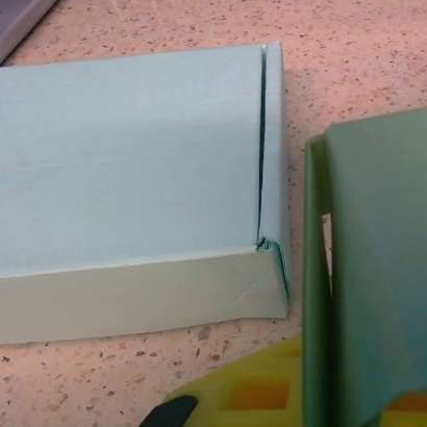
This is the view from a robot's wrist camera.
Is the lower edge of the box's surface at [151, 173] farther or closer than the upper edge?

Closer

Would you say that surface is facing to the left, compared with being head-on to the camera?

Yes

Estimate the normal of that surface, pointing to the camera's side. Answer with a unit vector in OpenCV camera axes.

[-0.27, -0.56, -0.78]

